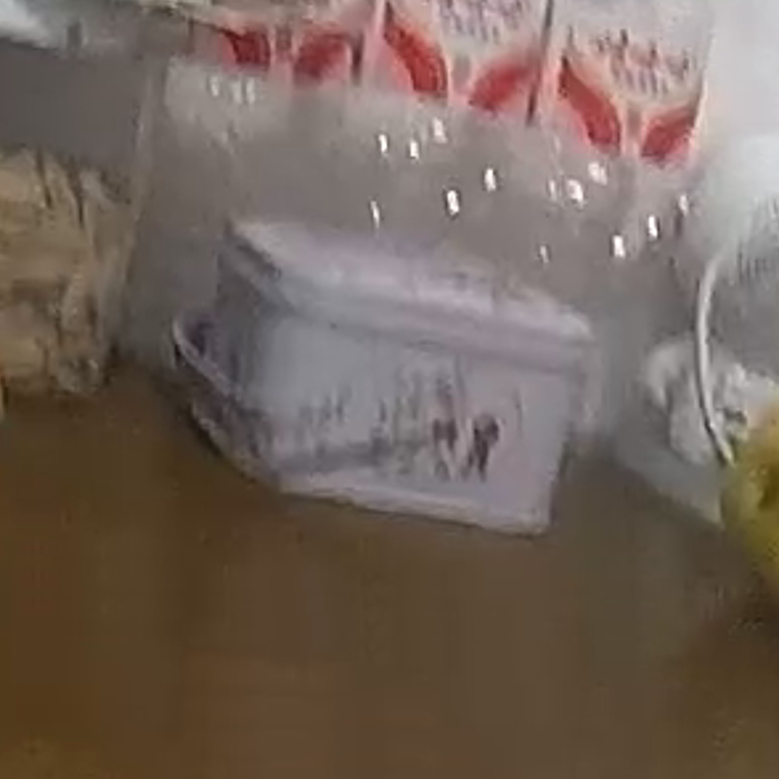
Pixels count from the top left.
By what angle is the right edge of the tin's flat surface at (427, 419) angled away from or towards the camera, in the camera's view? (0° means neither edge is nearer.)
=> 24° away from the camera.
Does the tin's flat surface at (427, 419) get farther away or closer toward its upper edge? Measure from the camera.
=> Closer.
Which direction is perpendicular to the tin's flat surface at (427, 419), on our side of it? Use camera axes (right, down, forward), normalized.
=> x=0.38, y=0.24, z=-0.89
